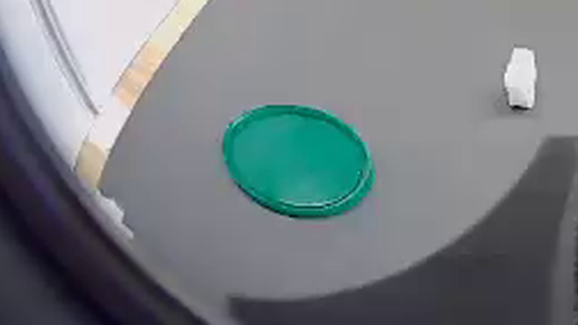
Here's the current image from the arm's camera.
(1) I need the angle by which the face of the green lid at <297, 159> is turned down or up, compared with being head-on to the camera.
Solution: up by 44 degrees
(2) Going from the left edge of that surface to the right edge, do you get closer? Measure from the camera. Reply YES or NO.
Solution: YES
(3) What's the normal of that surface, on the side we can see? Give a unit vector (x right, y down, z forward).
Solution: x=-0.28, y=-0.66, z=-0.70
